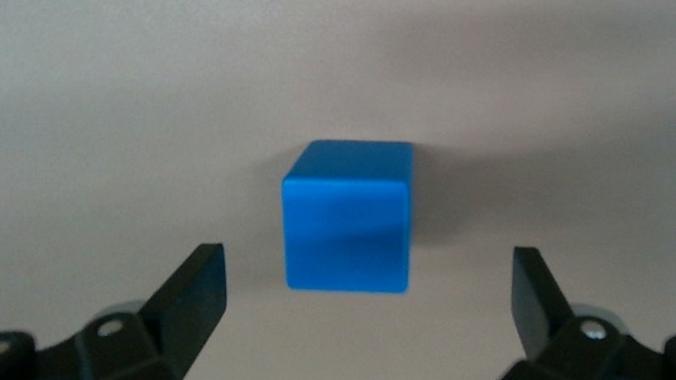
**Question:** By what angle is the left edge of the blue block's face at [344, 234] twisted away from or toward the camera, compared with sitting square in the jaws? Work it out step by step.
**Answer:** Normal (right, down, forward): [-0.16, 0.38, -0.91]
Line between the fingertips: [0.99, 0.00, -0.13]
Result: 2° away

